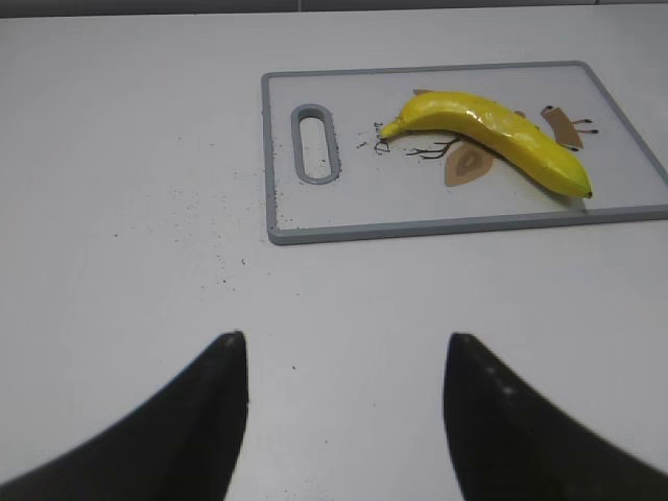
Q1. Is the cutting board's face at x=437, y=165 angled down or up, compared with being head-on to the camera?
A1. up

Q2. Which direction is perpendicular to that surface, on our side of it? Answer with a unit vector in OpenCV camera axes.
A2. [0.00, -0.61, -0.79]

